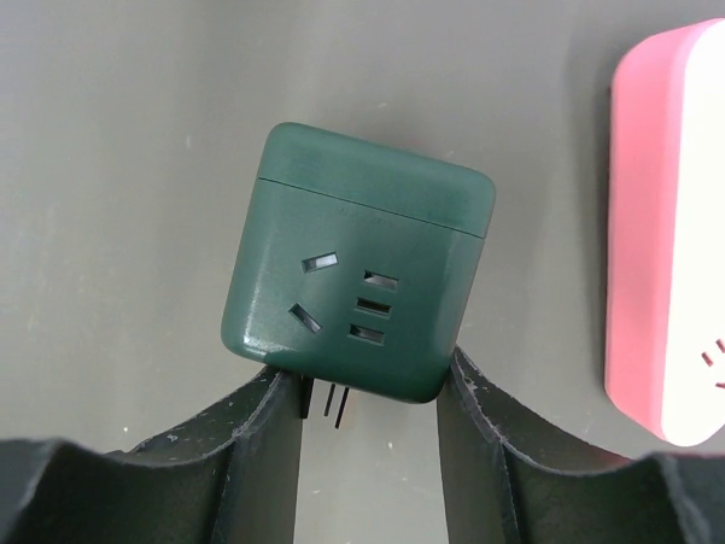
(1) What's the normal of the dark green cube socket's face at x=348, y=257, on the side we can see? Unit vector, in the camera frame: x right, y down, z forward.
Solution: x=-0.01, y=0.01, z=-1.00
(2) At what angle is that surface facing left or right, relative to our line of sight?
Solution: 2 degrees left
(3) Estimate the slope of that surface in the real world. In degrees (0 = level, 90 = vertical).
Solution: 6 degrees
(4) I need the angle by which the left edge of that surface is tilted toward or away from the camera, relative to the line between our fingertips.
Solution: 1 degree toward the camera
